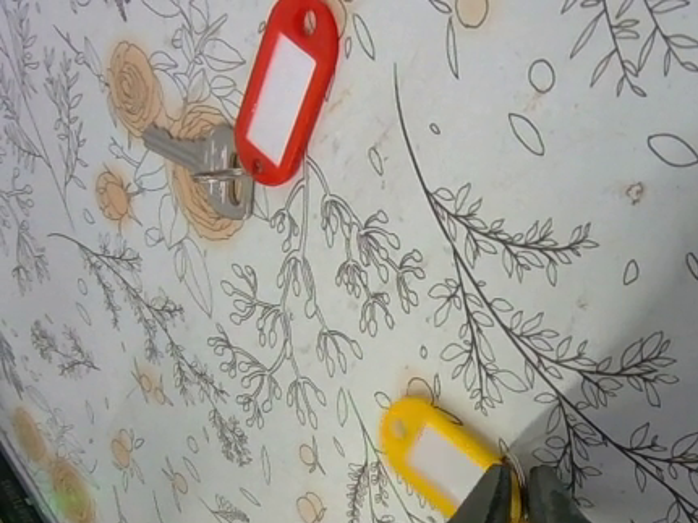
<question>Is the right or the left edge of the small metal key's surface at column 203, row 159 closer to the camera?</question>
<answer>Right.</answer>
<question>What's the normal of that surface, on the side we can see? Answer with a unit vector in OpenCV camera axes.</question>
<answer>[-0.72, 0.08, -0.68]</answer>
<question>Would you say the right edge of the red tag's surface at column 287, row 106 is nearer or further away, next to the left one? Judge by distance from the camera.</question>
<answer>Nearer.</answer>
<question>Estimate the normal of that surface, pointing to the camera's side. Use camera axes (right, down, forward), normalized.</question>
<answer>[-0.68, 0.11, -0.72]</answer>
